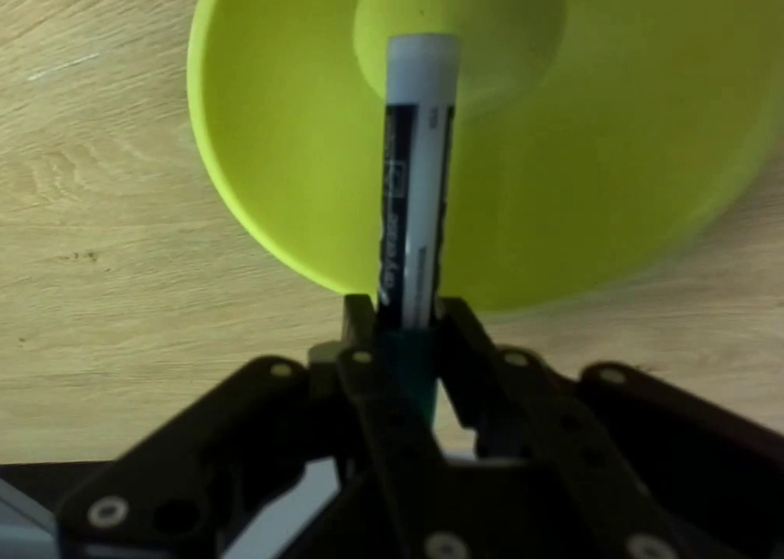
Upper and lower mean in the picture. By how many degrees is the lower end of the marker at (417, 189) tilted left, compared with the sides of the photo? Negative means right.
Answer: 5
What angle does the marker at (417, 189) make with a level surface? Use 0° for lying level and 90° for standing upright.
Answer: 29°
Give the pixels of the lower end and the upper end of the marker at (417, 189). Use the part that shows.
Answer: (404, 330) and (431, 34)
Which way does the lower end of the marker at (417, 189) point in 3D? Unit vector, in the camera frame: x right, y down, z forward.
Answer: [-0.07, 0.96, 0.28]
